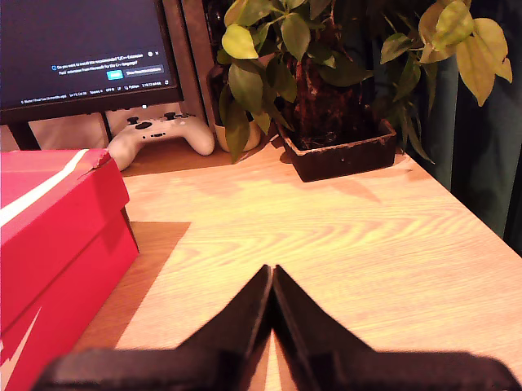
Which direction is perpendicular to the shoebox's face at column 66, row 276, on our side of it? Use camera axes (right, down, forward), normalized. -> [0.98, 0.08, -0.20]
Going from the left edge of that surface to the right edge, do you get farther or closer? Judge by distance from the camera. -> Farther
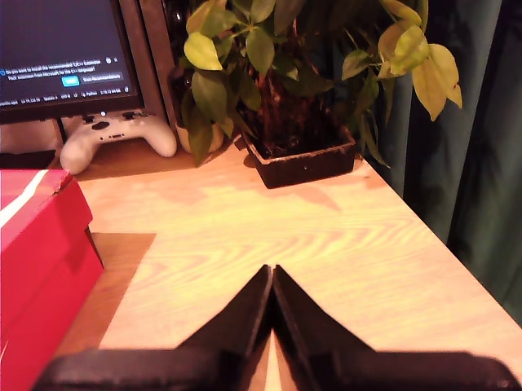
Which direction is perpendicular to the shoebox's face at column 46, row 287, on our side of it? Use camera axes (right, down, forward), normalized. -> [0.99, 0.08, -0.09]
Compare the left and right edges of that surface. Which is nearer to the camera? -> The left edge
